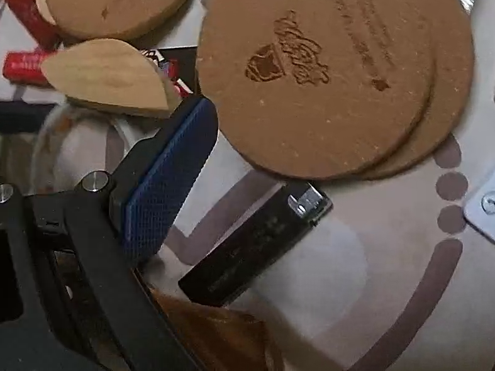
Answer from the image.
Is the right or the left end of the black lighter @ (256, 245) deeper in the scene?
the left end
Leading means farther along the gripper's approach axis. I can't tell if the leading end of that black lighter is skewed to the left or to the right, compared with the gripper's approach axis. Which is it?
to the right
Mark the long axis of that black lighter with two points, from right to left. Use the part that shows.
(319, 185) and (192, 301)
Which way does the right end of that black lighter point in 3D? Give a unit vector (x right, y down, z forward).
x=0.69, y=-0.69, z=-0.23
